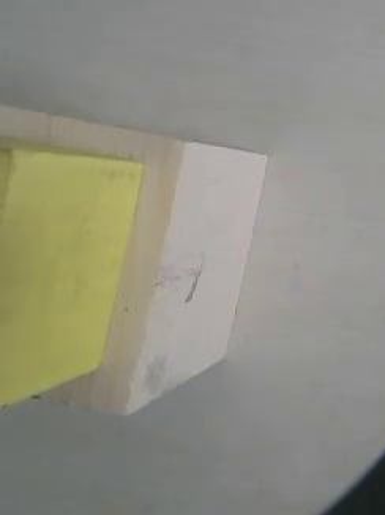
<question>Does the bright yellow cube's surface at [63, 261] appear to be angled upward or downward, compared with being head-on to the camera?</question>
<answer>downward</answer>
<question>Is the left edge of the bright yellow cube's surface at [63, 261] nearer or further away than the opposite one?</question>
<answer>nearer</answer>
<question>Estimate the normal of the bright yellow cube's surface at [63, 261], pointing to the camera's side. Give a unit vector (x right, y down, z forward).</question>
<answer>[0.91, 0.20, -0.35]</answer>
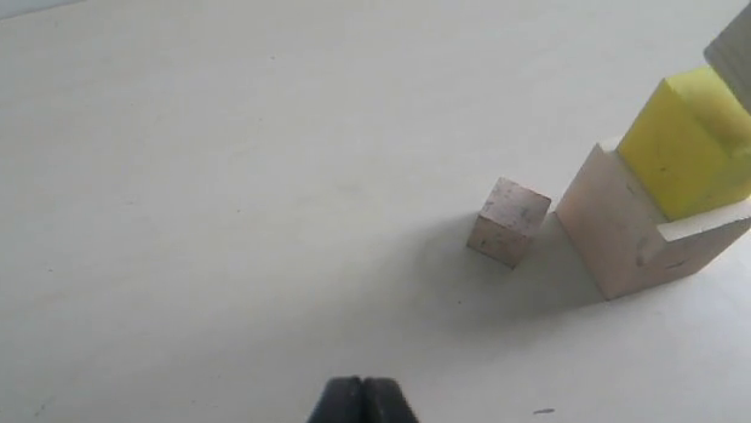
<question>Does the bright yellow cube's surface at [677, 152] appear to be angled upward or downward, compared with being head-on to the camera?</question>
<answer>downward</answer>
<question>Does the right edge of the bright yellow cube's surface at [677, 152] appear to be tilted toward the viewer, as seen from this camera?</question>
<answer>yes</answer>
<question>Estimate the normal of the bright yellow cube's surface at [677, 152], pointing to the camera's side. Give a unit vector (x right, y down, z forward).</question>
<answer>[-0.93, 0.26, -0.28]</answer>
